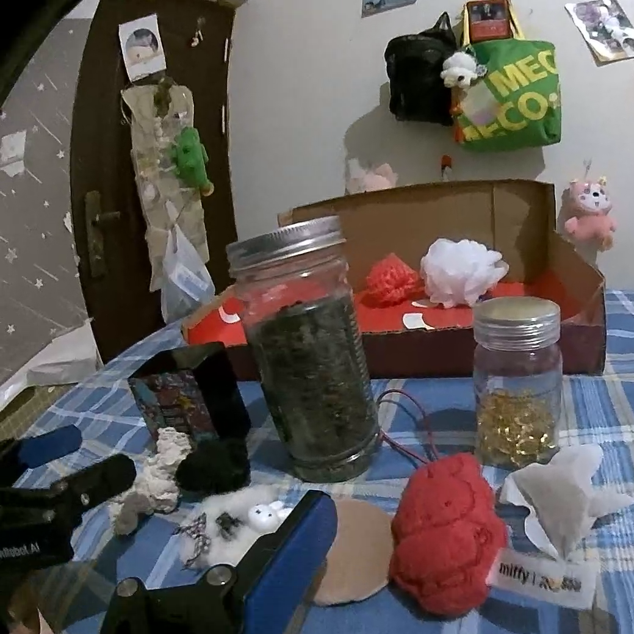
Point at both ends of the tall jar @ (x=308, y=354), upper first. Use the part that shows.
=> (x=287, y=224) and (x=342, y=481)
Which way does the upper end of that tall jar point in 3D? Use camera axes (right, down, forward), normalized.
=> x=-0.19, y=-0.95, z=-0.26
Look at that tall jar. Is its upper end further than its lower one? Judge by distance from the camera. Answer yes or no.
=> no
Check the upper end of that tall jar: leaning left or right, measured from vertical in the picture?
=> left
